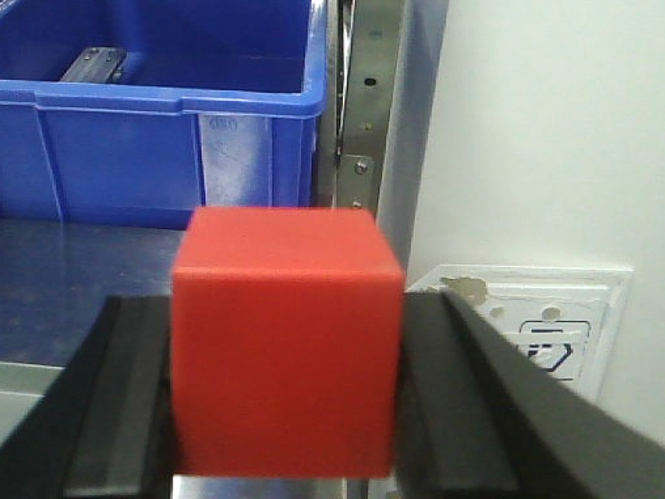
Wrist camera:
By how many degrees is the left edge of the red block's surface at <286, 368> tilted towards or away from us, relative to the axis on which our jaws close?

4° towards

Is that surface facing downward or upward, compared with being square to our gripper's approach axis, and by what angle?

2° down

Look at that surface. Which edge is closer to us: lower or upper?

Upper

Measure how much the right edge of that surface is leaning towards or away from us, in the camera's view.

7° away

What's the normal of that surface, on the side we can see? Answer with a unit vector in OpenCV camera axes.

(0.16, 0.50, -0.85)

